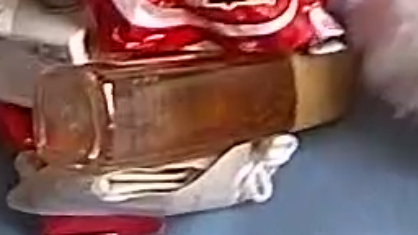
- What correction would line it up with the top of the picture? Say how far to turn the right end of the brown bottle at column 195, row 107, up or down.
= turn it down by 8 degrees
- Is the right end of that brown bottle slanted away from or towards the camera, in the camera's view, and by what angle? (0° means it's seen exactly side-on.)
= away from the camera by 37 degrees
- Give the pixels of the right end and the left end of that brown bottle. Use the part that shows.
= column 359, row 80 and column 30, row 125
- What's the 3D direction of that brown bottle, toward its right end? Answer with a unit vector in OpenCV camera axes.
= (0.79, -0.12, 0.60)
